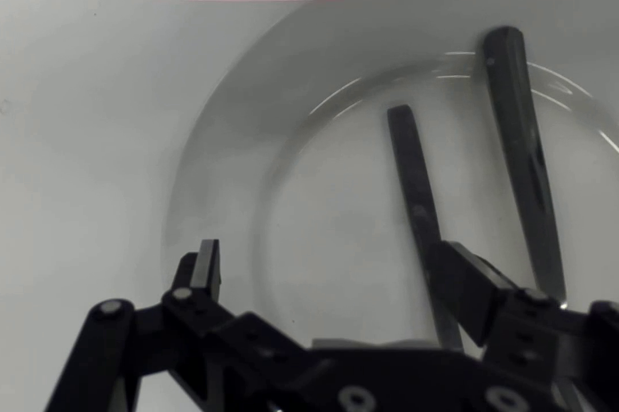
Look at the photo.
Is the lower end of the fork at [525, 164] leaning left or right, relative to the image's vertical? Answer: Right
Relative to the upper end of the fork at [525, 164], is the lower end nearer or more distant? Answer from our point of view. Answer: More distant
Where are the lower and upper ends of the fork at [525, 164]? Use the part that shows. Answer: [556, 303] and [496, 28]
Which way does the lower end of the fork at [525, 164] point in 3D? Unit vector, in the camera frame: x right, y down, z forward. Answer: x=0.26, y=0.96, z=0.13
